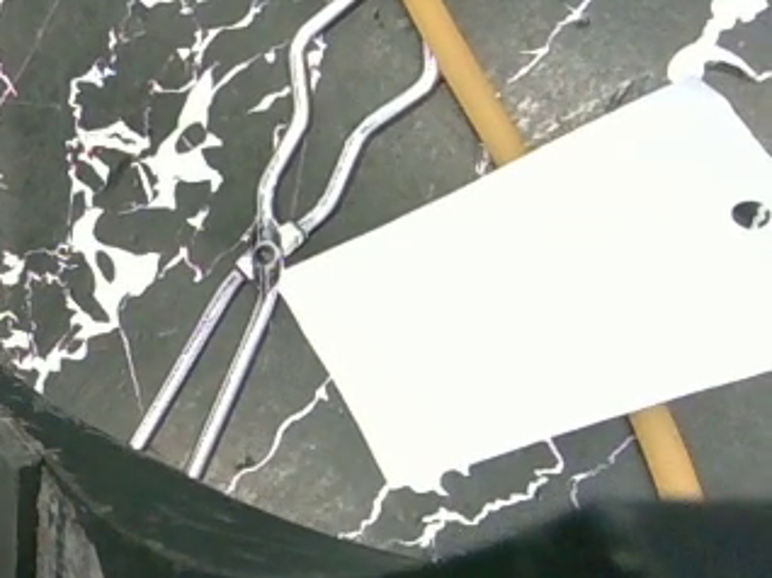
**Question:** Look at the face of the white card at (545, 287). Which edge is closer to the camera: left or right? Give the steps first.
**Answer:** Normal (right, down, forward): [-0.25, 0.14, -0.96]
Result: the right edge

